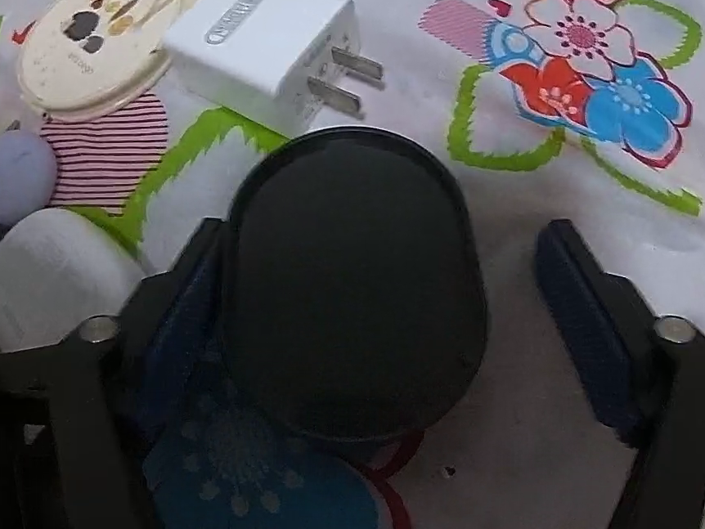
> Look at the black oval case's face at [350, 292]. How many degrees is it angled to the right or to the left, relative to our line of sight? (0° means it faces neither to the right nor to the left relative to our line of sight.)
5 degrees left.
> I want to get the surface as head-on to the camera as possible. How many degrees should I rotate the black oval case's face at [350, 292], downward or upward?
Turn it 18 degrees down.
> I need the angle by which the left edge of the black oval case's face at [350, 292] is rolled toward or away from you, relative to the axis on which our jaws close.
1 degree away.
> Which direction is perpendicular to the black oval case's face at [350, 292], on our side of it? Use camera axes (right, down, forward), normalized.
(-0.07, -0.36, -0.93)
